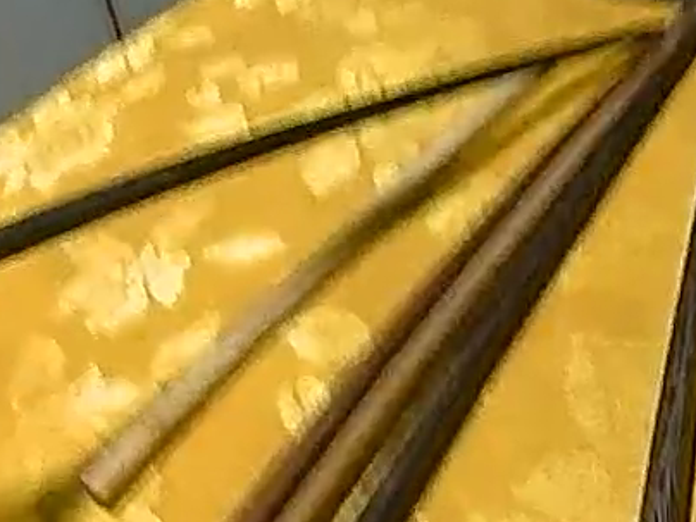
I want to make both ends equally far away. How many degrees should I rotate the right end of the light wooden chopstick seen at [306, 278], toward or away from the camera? turn it 31 degrees toward the camera
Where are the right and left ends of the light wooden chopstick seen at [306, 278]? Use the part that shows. [540, 75] and [91, 497]
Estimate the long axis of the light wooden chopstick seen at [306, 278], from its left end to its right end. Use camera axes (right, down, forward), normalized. [0.64, -0.58, 0.51]
